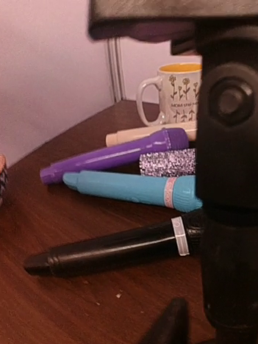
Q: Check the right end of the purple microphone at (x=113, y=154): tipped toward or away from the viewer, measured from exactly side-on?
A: Toward the viewer.
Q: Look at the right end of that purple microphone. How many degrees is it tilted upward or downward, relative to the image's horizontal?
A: Upward by 15°.
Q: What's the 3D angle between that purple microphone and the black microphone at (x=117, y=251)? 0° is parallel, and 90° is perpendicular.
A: 2°.
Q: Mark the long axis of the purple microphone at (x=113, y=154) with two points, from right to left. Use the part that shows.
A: (x=187, y=136) and (x=40, y=175)
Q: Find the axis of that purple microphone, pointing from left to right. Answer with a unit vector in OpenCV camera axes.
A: [0.96, -0.25, -0.09]
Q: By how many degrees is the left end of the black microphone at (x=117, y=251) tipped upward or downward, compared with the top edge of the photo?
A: Downward by 12°.
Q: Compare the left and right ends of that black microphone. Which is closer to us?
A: The right end.
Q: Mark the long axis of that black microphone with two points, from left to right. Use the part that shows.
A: (x=24, y=268) and (x=208, y=229)
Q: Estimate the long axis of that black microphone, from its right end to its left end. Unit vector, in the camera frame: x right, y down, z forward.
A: [-0.97, 0.22, 0.12]
